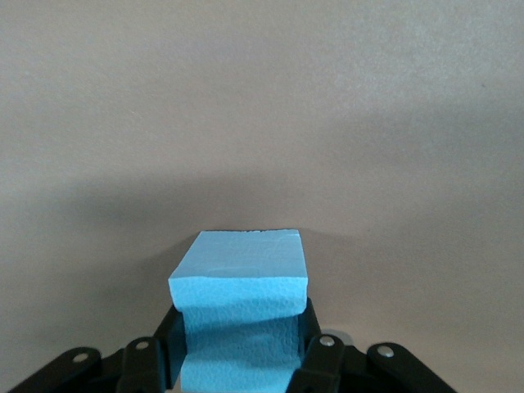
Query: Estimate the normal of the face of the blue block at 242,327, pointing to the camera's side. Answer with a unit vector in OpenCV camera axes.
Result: [-0.05, 0.25, -0.97]
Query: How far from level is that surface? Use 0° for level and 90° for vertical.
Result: 3 deg.
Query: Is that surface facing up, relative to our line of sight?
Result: No.
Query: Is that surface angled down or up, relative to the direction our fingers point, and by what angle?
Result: Down by 8 deg.
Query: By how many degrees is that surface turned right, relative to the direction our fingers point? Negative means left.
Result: -3
